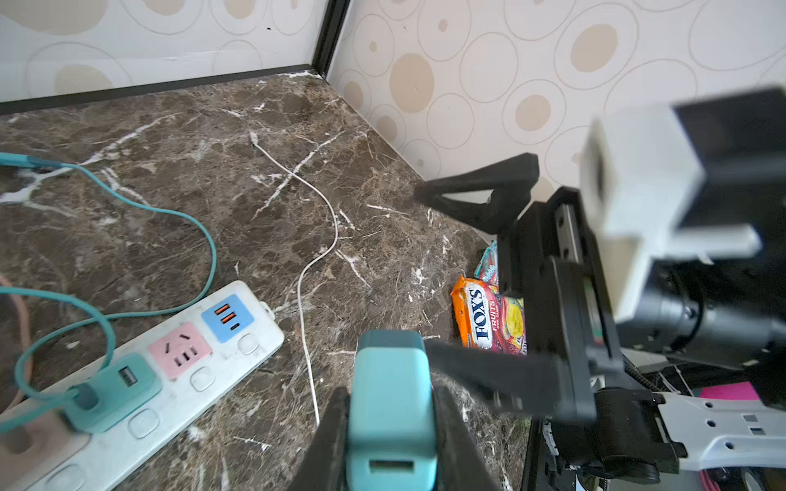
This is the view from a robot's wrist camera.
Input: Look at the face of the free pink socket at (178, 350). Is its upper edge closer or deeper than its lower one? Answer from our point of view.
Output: Deeper
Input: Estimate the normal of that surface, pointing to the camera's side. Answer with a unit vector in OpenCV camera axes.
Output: x=0.48, y=-0.51, z=-0.71
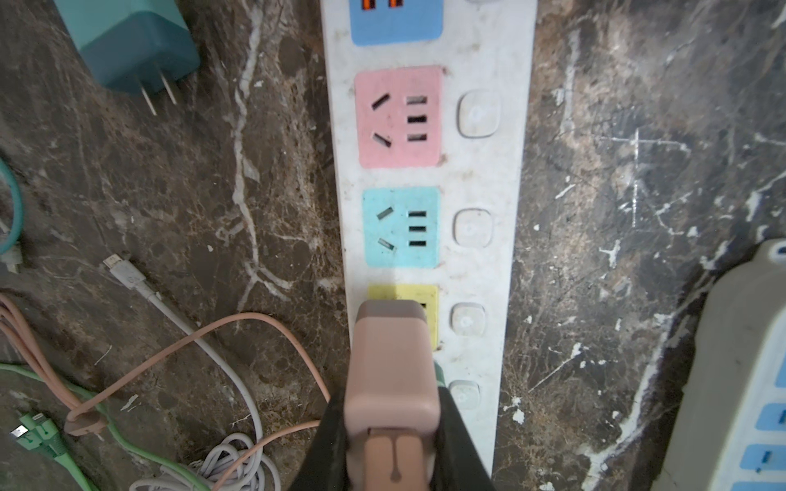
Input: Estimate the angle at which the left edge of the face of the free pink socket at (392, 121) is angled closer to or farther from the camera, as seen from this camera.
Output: Farther by 6 deg
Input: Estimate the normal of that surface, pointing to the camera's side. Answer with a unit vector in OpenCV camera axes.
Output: x=-0.10, y=0.30, z=-0.95
